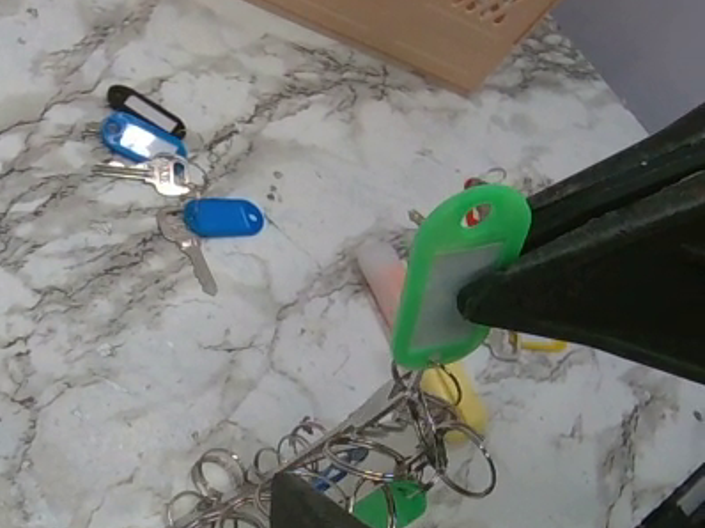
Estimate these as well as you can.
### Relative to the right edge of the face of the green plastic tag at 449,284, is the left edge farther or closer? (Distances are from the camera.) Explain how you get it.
Normal (right, down, forward): x=0.31, y=0.64, z=-0.70
Result: closer

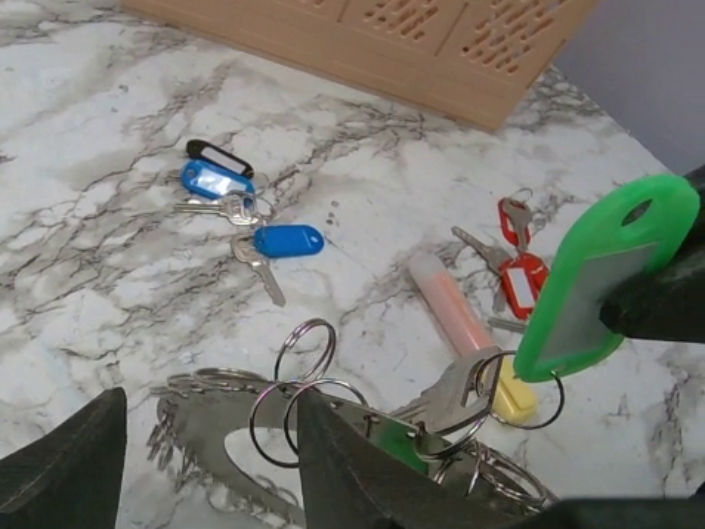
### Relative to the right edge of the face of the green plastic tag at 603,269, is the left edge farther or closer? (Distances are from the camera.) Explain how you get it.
Normal (right, down, forward): x=0.39, y=0.63, z=-0.67
Result: closer

